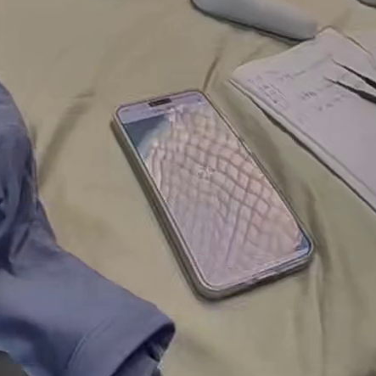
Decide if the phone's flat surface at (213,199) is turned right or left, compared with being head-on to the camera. Right
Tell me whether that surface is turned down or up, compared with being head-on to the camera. Up
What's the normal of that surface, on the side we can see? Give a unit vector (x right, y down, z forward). [0.13, -0.66, -0.74]
